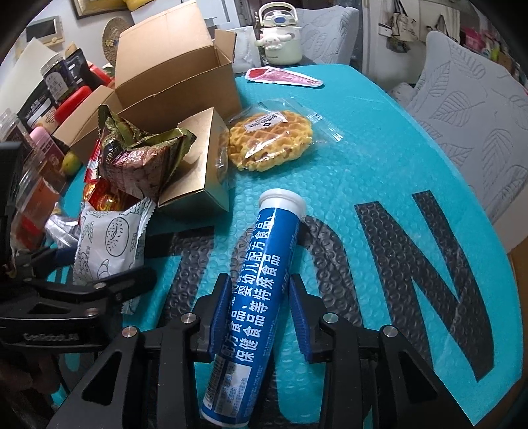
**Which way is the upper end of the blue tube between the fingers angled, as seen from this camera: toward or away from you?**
Away

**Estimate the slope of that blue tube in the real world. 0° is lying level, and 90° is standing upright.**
4 deg

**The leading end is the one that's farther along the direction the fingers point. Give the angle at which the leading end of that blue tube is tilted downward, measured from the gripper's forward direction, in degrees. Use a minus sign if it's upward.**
-43

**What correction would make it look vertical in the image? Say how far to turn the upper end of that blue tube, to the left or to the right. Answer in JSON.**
{"turn": "left", "degrees": 15}

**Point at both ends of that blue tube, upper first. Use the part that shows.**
(285, 189) and (221, 426)

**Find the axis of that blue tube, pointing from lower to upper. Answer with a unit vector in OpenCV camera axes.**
(0.23, -0.79, 0.56)

